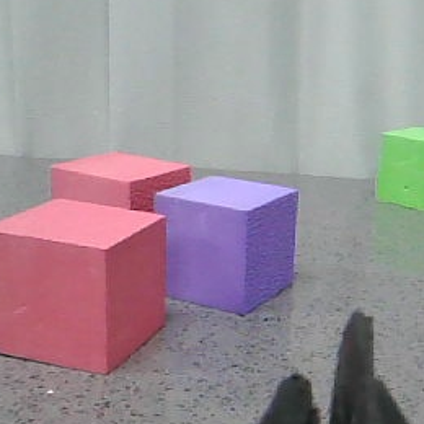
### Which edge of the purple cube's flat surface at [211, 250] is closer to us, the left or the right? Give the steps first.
Normal (right, down, forward): x=-0.52, y=0.23, z=-0.82
Result: Right

